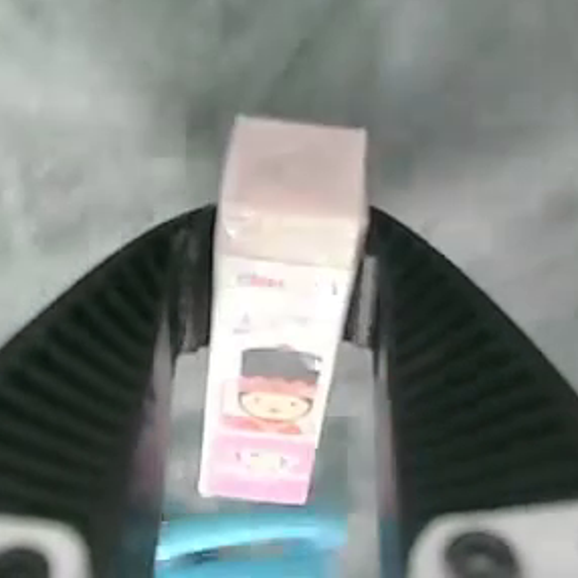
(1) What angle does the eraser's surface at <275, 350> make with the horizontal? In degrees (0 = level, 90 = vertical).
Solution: 7°
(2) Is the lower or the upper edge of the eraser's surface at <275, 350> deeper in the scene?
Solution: the lower edge
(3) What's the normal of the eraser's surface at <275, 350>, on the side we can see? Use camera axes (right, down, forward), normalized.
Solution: x=-0.12, y=0.75, z=-0.66
